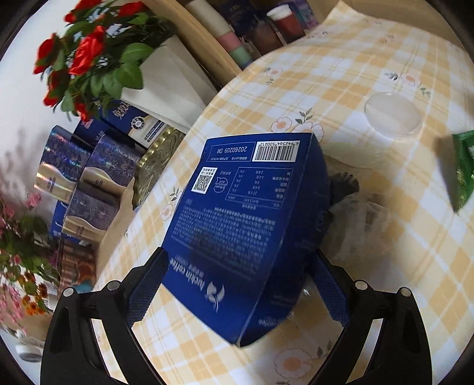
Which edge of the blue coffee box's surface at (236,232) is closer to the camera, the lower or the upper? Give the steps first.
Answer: Normal (right, down, forward): [-0.58, -0.46, -0.68]
Result: Lower
